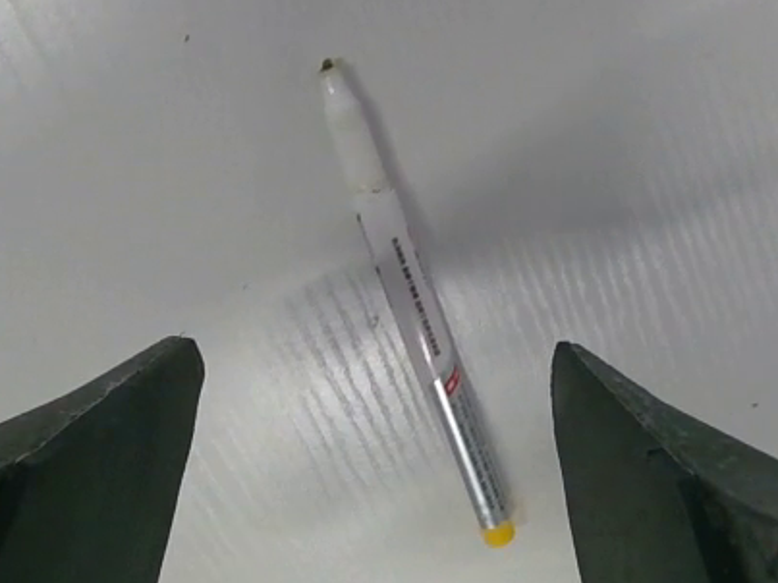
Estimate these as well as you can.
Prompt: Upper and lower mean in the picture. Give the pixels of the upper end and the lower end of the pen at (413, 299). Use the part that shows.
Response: (321, 61) and (507, 544)

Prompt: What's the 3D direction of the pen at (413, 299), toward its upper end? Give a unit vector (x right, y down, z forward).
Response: [-0.35, -0.88, -0.32]

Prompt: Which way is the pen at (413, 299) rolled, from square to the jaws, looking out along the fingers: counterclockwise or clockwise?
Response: CCW

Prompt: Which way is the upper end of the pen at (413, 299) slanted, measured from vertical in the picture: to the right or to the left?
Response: Left

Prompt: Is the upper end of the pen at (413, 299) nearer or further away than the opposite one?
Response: Nearer

